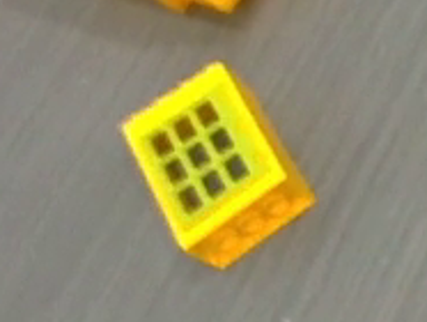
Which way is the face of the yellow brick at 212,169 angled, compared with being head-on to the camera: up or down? Up
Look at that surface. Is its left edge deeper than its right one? Yes
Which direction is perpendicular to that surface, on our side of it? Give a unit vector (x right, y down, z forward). x=-0.55, y=-0.43, z=-0.72
